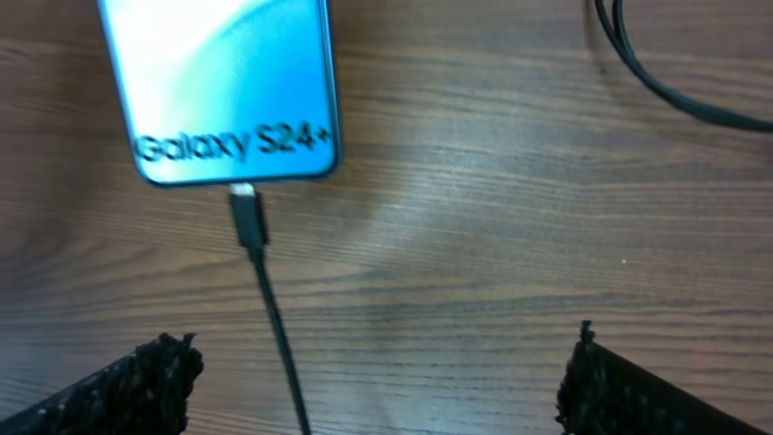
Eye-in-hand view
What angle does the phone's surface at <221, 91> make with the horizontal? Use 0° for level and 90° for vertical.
18 degrees
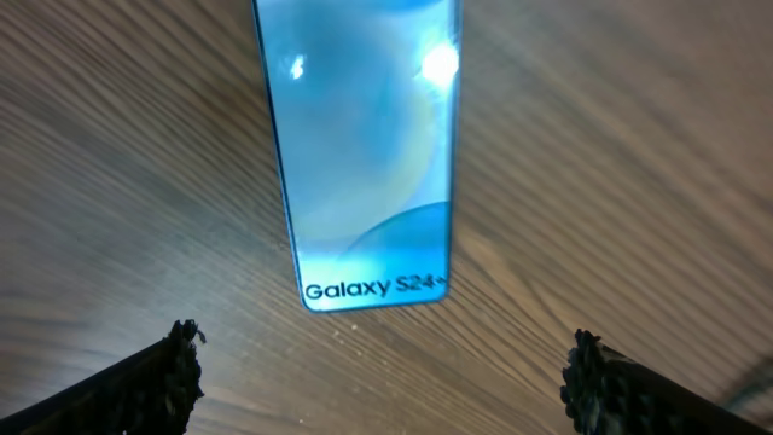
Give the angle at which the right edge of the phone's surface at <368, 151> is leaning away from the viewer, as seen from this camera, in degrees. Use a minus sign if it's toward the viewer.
3
